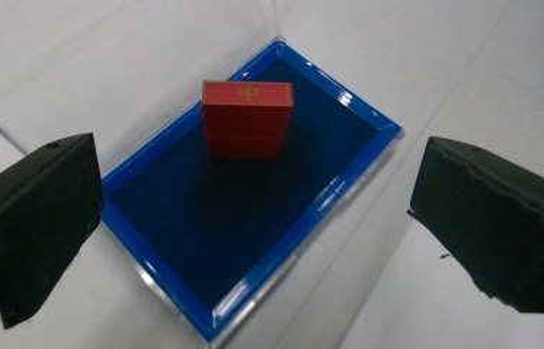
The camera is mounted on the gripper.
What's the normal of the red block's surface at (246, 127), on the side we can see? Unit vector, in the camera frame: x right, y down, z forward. x=0.03, y=0.91, z=-0.41
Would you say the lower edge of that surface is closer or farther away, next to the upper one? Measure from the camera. Farther away
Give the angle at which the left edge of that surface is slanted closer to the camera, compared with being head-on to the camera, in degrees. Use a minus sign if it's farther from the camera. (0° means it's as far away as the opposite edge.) 0
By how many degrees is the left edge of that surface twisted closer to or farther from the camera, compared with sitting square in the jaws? Farther by 1°
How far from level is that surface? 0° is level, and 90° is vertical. 89°
